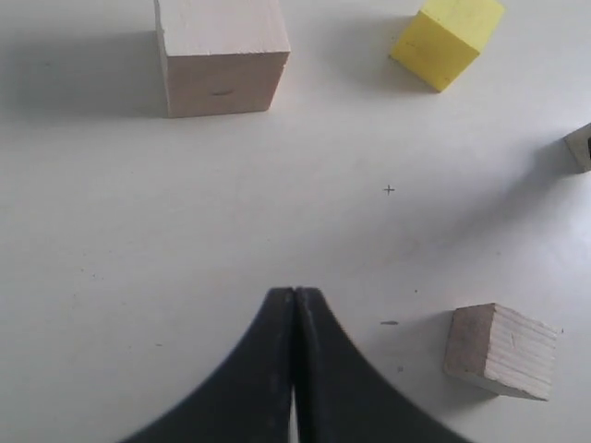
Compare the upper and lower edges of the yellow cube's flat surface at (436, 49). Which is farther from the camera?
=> The lower edge.
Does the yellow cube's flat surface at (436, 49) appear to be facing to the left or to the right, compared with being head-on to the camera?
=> To the left.
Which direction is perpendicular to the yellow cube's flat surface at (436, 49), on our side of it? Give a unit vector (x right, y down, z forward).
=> x=-0.57, y=0.76, z=-0.32
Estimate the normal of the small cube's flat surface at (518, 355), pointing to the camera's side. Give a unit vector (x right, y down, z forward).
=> x=0.24, y=-0.24, z=-0.94
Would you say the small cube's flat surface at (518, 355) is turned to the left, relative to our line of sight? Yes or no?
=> No.
